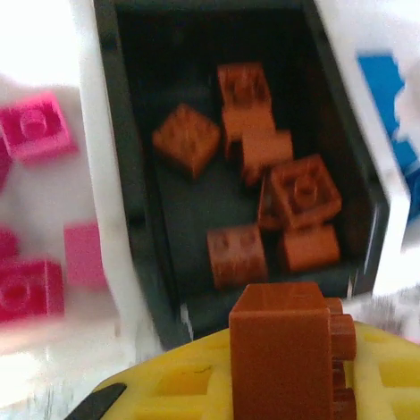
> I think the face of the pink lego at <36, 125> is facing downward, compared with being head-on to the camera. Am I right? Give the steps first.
Normal (right, down, forward): [0.13, -0.15, -0.98]
Result: no
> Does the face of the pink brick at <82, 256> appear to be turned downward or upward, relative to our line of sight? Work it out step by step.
Normal (right, down, forward): [-0.03, -0.29, -0.96]
Result: up
